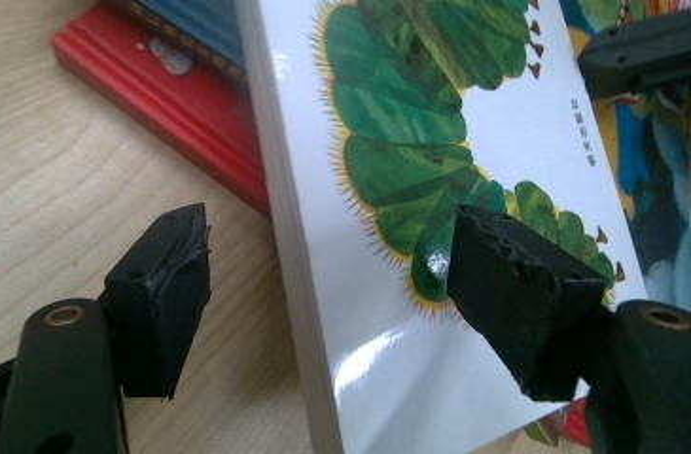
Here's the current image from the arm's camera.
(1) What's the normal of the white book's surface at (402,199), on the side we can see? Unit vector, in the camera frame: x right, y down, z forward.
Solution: [0.52, -0.19, -0.83]
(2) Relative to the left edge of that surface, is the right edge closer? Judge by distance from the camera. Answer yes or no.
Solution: No
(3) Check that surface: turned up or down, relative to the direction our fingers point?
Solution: Up
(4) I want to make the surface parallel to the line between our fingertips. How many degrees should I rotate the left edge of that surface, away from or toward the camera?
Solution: Turn it 24° away from the camera
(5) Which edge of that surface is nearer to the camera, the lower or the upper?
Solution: The lower edge
